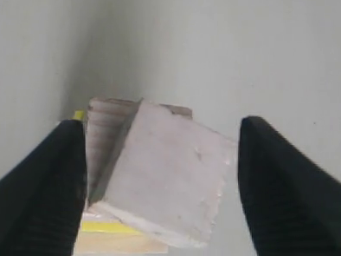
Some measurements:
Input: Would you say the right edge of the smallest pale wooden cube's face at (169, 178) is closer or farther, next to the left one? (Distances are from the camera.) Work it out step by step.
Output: Normal (right, down, forward): (0.29, -0.14, -0.95)
Result: Farther
